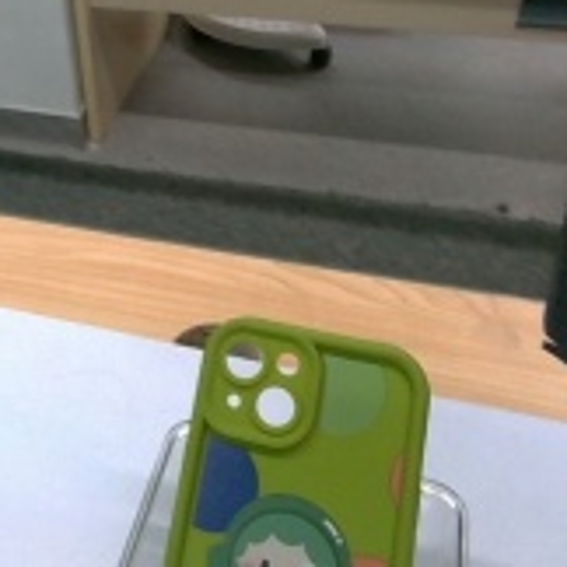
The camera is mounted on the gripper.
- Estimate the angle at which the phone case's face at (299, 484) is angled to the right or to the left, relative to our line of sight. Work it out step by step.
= Normal (right, down, forward): (-0.07, -0.15, -0.99)
Result: 3° left.
